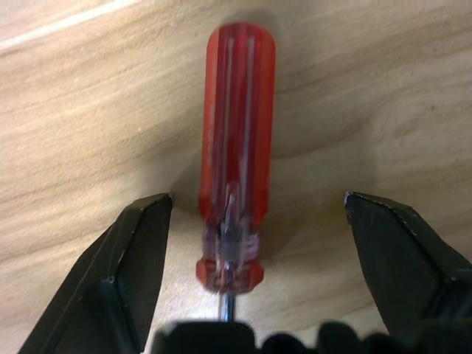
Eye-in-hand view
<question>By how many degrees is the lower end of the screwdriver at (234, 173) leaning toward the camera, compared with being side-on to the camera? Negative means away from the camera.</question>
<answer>-1</answer>
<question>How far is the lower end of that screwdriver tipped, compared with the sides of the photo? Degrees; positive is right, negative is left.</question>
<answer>-3</answer>
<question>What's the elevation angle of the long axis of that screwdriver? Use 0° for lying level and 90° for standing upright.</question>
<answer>1 degree</answer>
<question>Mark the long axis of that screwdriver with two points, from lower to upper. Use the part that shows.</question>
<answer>(227, 321) and (241, 22)</answer>
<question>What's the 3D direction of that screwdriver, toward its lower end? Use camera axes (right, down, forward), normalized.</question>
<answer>[-0.05, 1.00, 0.02]</answer>
